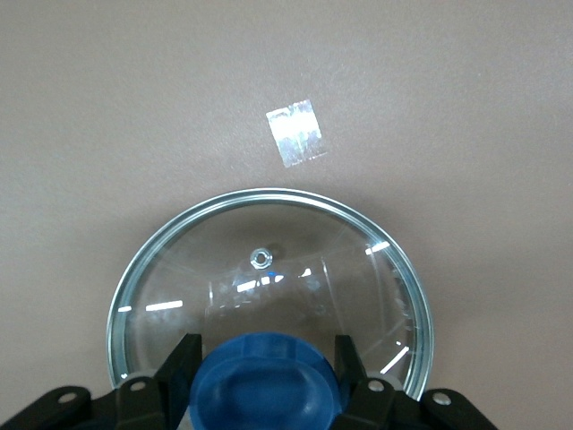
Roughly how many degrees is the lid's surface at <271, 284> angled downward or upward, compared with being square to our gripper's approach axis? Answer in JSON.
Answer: {"direction": "down", "degrees": 3}
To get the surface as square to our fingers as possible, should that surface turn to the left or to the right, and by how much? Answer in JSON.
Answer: {"turn": "left", "degrees": 1}
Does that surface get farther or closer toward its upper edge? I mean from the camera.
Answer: Closer.
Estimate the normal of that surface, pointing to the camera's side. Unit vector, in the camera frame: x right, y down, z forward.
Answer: x=0.02, y=0.12, z=-0.99
